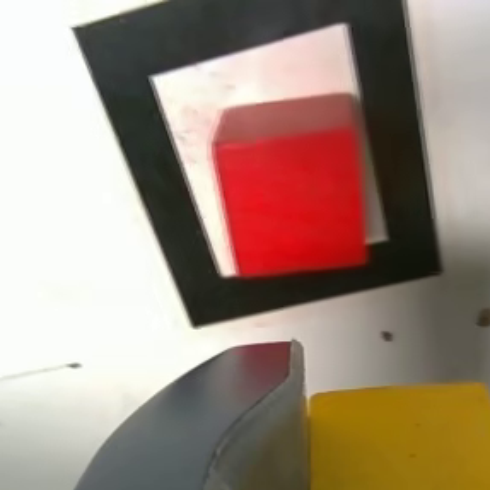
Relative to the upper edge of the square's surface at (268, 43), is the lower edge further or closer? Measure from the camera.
Further.
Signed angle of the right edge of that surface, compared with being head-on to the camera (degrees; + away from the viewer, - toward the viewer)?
-3
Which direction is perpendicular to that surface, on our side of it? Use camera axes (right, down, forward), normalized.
[-0.08, 0.41, -0.91]
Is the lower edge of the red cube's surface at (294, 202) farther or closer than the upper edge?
Farther.
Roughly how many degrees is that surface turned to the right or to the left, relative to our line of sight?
Left by 2°.
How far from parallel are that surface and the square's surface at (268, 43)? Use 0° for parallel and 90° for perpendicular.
1°.
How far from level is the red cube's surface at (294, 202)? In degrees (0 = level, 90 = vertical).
1°.
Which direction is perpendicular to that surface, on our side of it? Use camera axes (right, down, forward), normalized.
[-0.10, 0.39, -0.92]
